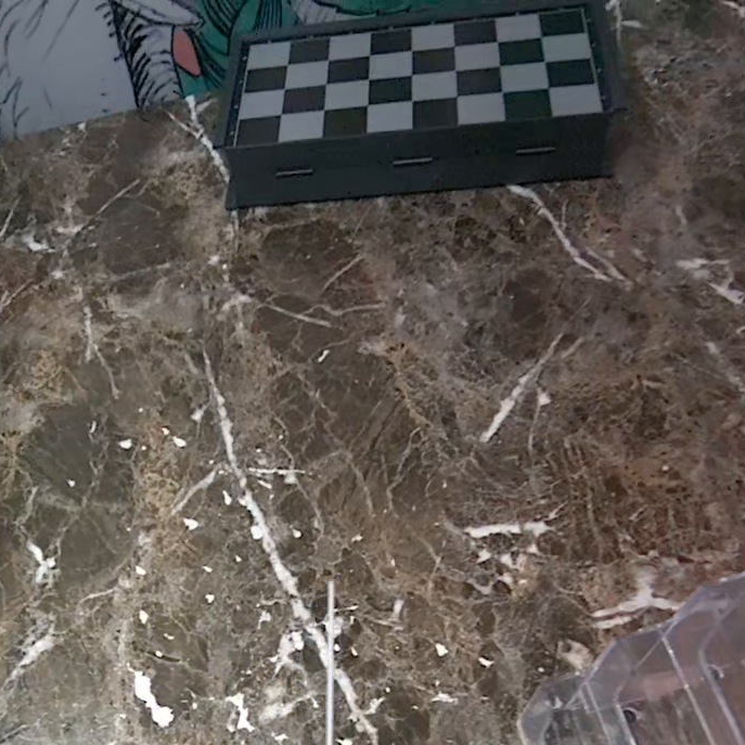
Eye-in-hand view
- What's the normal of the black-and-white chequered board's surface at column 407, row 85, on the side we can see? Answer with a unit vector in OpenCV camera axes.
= (-0.06, -0.73, -0.68)
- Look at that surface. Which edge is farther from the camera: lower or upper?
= upper
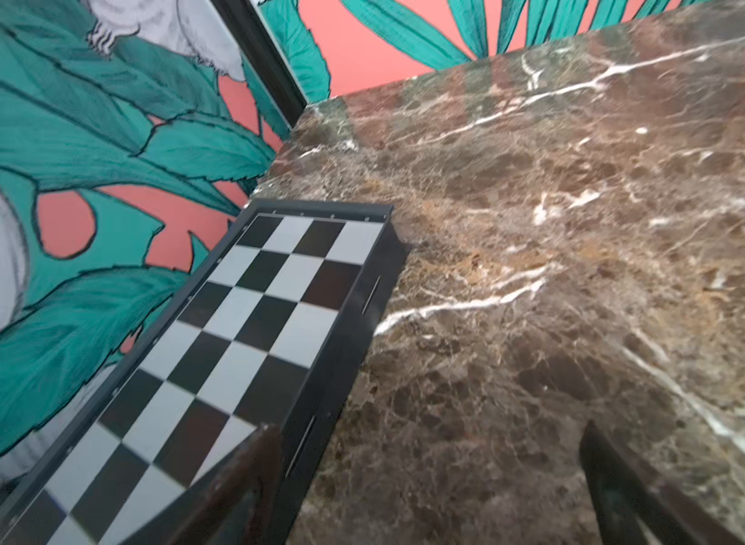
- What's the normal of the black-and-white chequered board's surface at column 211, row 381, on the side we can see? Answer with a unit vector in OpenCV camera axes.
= (-0.40, -0.57, -0.72)
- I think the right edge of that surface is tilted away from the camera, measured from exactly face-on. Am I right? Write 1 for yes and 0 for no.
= 0
